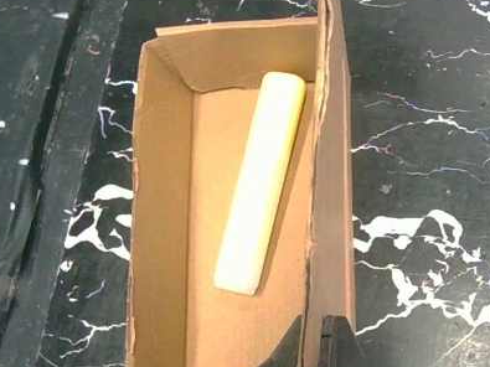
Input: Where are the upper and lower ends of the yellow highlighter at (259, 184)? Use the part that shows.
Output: (287, 73) and (232, 291)
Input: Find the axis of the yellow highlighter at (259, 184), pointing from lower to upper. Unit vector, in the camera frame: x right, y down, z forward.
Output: [0.25, -0.95, 0.18]
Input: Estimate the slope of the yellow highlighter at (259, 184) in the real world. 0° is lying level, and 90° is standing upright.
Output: 4 degrees
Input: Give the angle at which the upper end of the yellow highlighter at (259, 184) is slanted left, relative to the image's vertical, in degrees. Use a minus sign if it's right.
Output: -14
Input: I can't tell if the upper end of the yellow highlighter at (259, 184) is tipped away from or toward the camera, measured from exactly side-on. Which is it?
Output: Away from the camera
